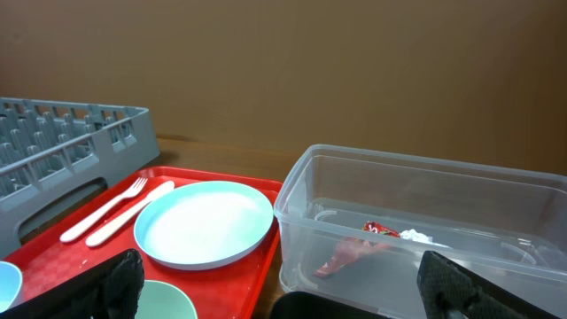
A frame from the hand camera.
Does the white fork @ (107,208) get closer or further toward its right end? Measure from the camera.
further
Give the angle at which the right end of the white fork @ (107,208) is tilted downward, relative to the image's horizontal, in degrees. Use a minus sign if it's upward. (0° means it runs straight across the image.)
-36
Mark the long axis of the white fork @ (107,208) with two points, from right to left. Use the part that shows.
(146,179) and (61,241)
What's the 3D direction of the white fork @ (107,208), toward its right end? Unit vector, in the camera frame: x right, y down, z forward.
[0.25, -0.42, 0.87]
